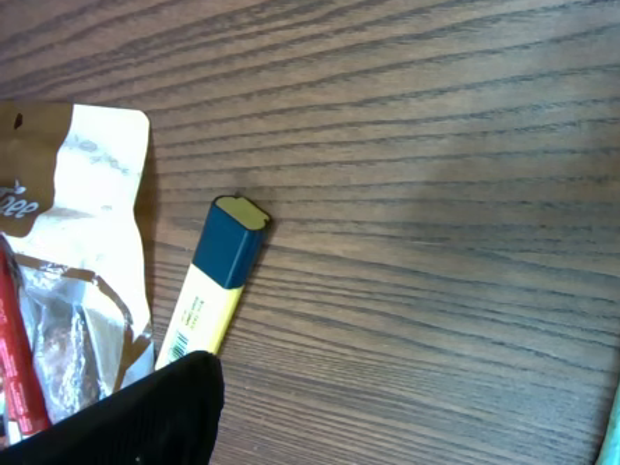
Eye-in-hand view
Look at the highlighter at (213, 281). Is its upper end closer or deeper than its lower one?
Closer.
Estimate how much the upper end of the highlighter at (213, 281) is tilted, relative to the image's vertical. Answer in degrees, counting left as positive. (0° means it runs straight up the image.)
-20
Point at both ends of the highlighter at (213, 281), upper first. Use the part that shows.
(244, 198) and (179, 373)
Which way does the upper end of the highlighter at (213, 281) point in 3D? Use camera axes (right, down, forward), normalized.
[0.34, -0.76, -0.56]
